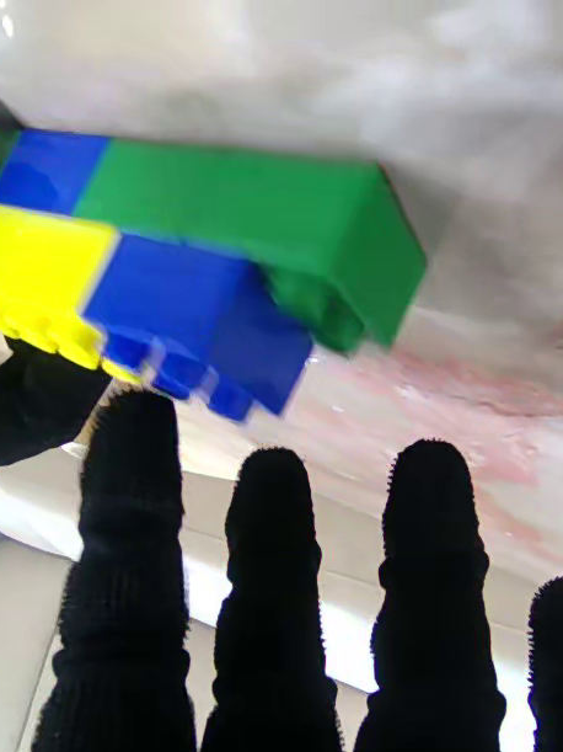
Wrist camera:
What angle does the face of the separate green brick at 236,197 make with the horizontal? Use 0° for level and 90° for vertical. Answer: 86 degrees.
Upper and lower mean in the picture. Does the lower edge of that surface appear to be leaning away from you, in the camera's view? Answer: No.
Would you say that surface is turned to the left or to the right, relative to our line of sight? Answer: Left.
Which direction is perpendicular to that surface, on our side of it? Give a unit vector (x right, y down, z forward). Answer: [-0.39, -0.49, -0.78]
